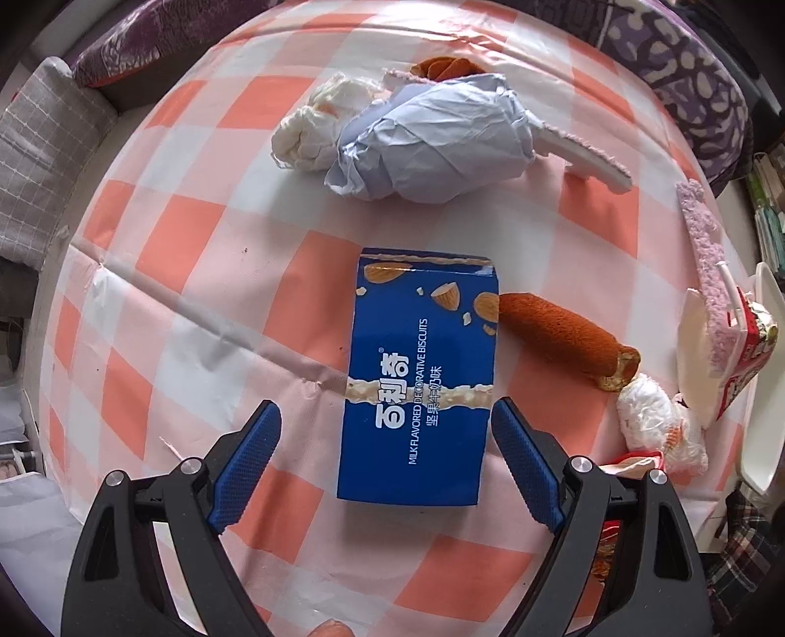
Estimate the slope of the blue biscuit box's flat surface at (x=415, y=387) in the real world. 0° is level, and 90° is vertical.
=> 1°.
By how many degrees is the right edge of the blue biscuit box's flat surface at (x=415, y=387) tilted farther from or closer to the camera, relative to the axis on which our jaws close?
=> Closer to the camera by 4°.
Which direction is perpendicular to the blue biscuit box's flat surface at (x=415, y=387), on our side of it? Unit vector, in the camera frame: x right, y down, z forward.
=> (-0.04, -0.16, -0.99)
